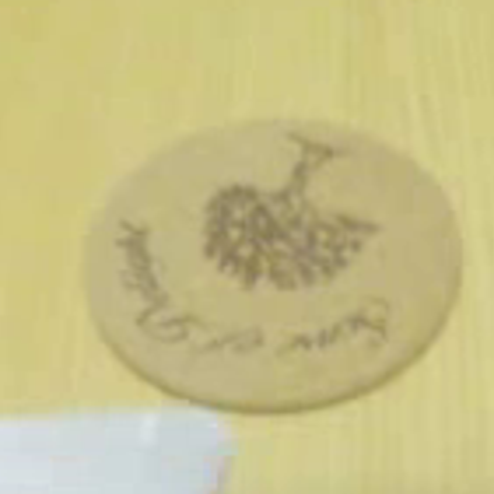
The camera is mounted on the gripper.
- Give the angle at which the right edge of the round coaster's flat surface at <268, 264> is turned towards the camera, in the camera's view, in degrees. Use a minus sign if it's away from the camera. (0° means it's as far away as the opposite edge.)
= 5
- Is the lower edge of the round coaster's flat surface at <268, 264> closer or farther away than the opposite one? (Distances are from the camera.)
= closer
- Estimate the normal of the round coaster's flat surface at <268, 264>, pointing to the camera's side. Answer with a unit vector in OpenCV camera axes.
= x=-0.08, y=-0.64, z=-0.77
